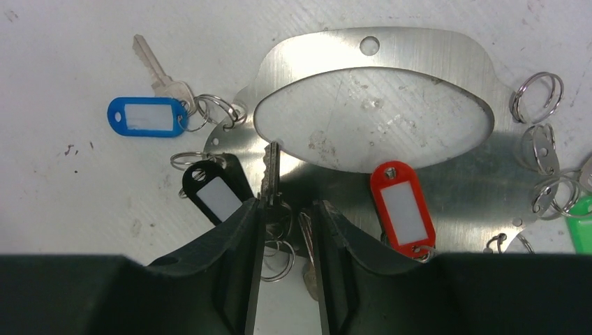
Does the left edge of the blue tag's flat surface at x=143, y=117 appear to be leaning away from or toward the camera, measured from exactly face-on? Away
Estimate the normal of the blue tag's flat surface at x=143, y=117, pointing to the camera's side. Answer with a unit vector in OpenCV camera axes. x=-0.13, y=0.14, z=-0.98
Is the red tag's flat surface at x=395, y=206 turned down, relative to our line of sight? Yes
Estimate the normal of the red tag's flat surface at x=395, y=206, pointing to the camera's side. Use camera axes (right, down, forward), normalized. x=-0.08, y=0.11, z=-0.99
